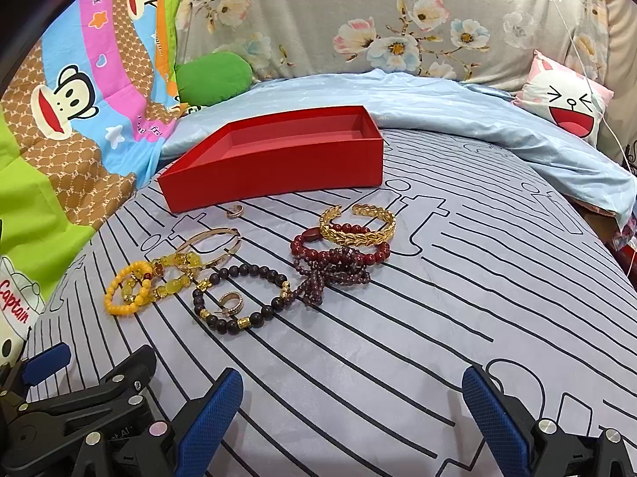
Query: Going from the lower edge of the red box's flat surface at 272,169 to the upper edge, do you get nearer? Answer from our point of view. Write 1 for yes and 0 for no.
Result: 1
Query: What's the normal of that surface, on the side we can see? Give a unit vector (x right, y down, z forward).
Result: x=-0.04, y=0.62, z=-0.78
